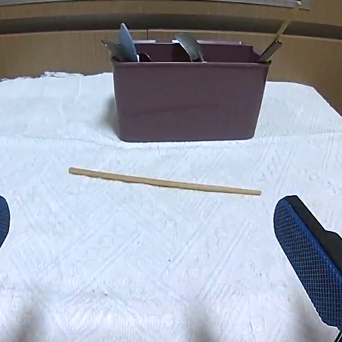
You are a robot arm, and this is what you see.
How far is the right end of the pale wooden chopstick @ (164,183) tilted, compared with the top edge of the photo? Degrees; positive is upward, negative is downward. -7
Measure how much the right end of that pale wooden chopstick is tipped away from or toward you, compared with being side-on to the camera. 4 deg toward
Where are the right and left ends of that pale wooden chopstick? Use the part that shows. (261,192) and (68,169)
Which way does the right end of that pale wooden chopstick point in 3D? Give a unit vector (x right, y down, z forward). x=0.99, y=0.12, z=-0.05
